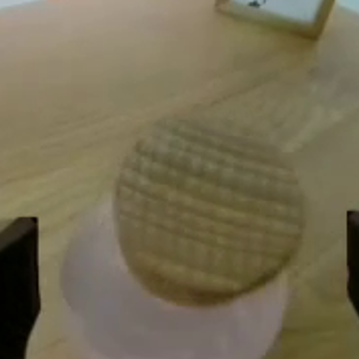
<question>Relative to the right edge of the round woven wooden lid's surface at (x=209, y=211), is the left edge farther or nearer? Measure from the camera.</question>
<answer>nearer</answer>
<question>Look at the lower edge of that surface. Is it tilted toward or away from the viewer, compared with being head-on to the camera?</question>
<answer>toward the viewer</answer>
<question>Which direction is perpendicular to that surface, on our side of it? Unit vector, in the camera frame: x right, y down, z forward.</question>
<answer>(0.08, -0.43, -0.90)</answer>
